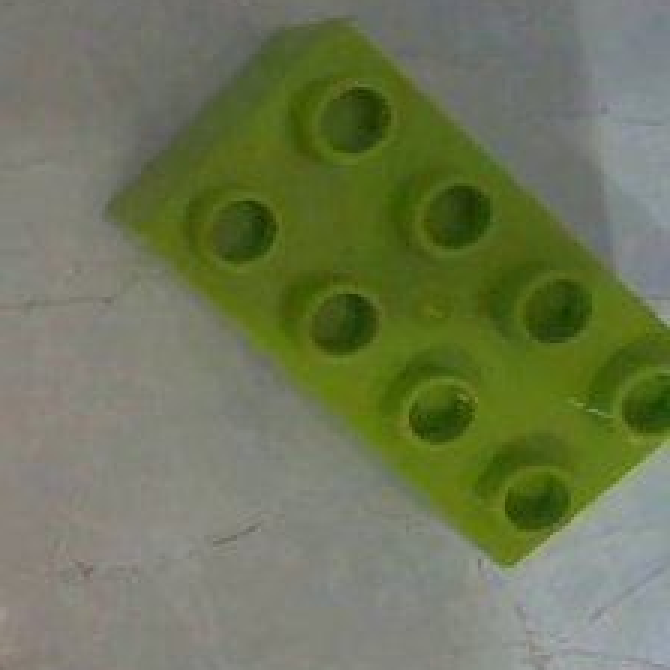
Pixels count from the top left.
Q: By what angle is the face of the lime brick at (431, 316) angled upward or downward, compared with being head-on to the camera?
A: 10 degrees down
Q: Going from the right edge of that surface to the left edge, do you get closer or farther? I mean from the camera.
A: closer
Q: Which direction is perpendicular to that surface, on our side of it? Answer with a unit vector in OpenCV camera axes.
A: [0.36, 0.17, -0.92]
